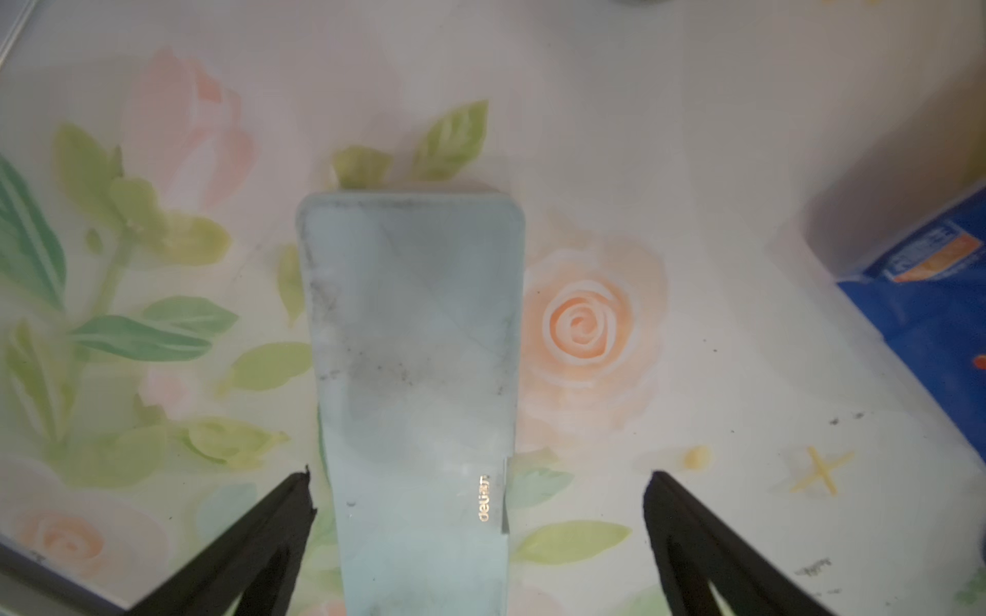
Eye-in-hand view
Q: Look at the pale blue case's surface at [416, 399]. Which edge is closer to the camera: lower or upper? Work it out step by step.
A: Normal (right, down, forward): [0.07, 0.31, -0.95]
Result: upper
